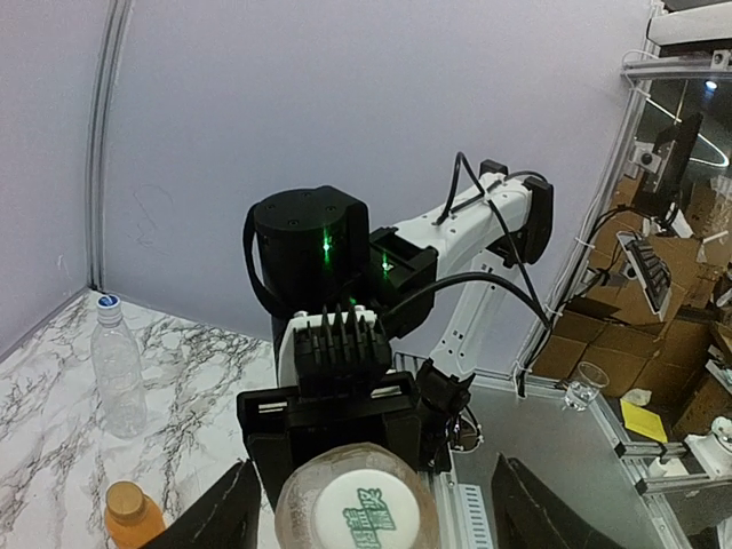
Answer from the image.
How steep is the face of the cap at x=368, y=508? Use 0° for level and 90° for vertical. 28 degrees
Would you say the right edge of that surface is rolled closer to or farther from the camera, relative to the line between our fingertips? Farther from the camera
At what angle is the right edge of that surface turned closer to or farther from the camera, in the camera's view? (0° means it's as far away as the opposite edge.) Farther from the camera by 6 degrees
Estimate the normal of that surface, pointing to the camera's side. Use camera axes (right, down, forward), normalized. x=0.11, y=-0.61, z=-0.78
